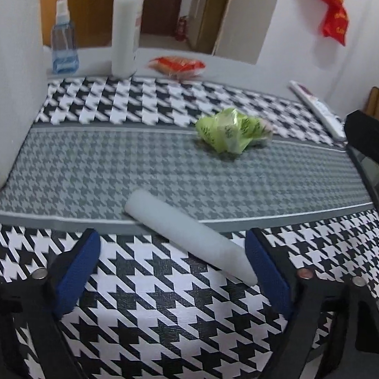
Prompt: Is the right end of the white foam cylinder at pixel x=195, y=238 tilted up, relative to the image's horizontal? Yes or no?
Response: no

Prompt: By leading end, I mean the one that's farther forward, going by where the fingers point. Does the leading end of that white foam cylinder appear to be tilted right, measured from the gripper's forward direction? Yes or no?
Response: no

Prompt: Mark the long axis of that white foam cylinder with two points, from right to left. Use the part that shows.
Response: x=261, y=276 and x=130, y=195

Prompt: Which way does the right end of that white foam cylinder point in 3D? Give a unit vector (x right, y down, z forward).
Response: [0.85, 0.51, -0.15]

